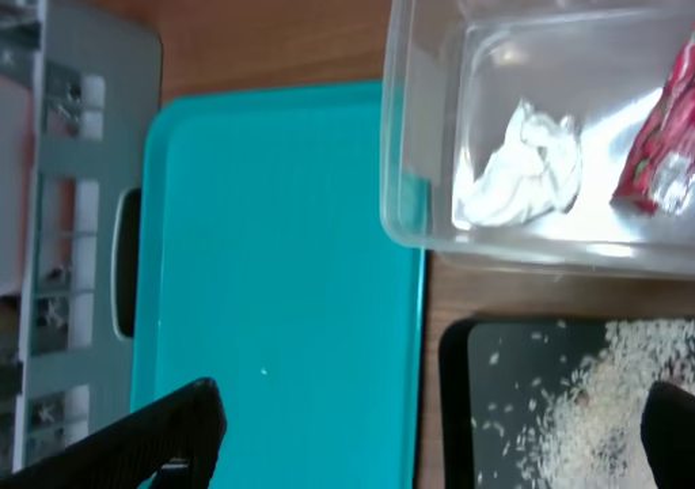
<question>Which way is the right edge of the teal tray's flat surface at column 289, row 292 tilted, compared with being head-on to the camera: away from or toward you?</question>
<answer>toward me</answer>
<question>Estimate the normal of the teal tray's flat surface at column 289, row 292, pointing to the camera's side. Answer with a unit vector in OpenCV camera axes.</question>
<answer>(-0.50, -0.02, -0.87)</answer>
